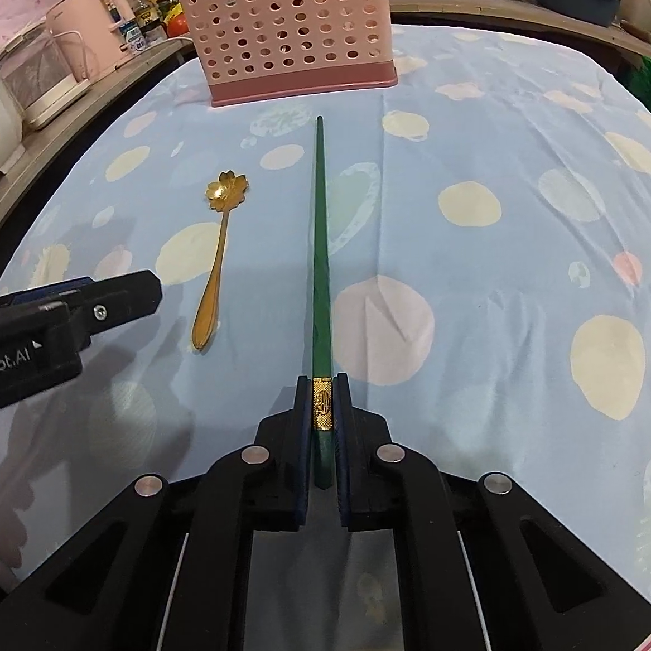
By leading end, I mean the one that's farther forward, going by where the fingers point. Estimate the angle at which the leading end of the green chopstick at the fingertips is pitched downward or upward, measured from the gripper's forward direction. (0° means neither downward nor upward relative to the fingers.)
40 deg upward
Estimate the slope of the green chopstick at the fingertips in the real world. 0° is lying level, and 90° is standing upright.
3 deg
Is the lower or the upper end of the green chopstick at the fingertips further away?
the upper end
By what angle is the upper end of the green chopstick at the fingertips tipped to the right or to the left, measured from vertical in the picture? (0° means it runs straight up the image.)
1 deg to the left
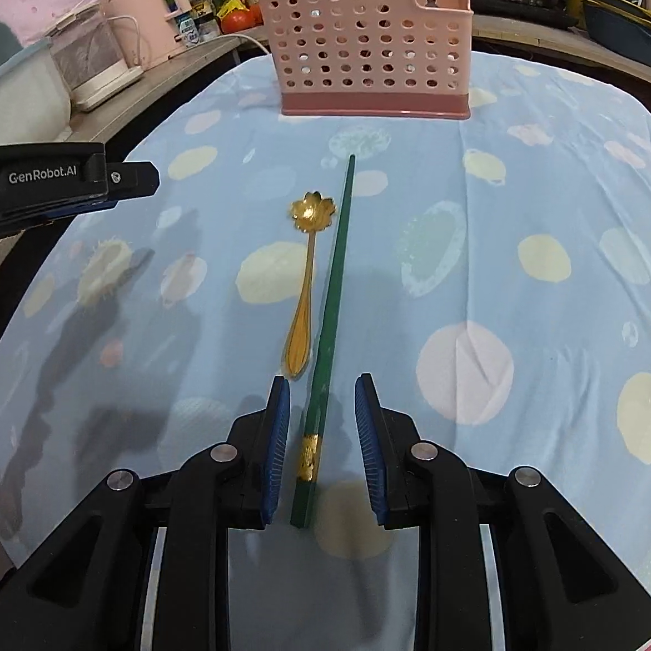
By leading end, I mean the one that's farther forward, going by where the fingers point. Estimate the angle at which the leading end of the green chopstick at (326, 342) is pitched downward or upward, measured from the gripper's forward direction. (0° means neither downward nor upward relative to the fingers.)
41 deg upward
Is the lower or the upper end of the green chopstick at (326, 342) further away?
the upper end
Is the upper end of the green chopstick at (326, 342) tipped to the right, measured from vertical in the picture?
yes
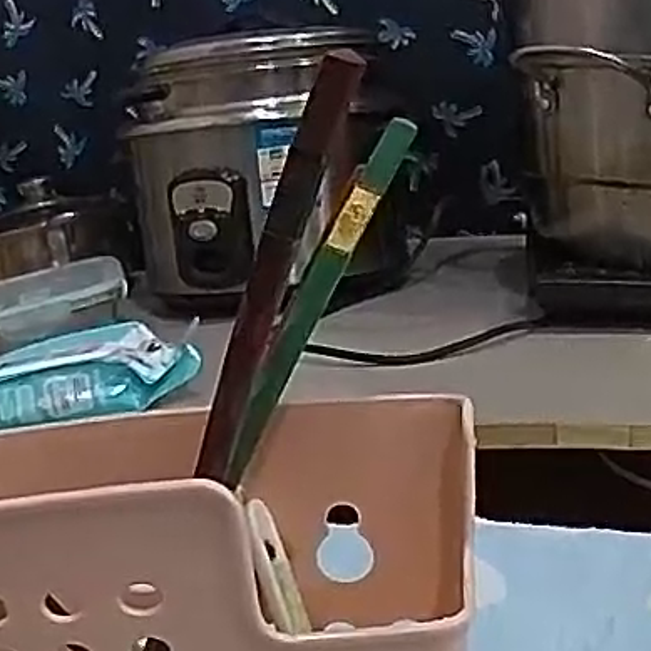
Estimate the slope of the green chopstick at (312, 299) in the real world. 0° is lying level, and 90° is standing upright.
56 deg
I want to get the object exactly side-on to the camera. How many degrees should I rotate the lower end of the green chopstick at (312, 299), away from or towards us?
turn it 3 deg away from us
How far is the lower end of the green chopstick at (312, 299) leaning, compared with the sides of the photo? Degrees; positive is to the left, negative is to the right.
26
